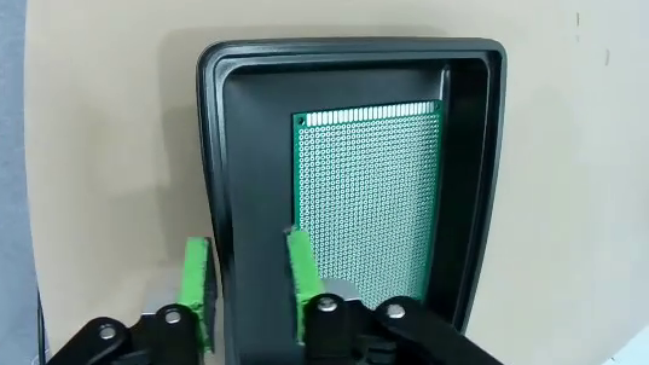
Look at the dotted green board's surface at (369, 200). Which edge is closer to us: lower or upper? Upper
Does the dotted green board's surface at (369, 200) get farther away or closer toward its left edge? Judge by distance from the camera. Closer
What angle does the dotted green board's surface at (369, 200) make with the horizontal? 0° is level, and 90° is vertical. 1 degree
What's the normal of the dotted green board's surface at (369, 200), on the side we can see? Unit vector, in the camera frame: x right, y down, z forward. (0.46, 0.30, -0.83)
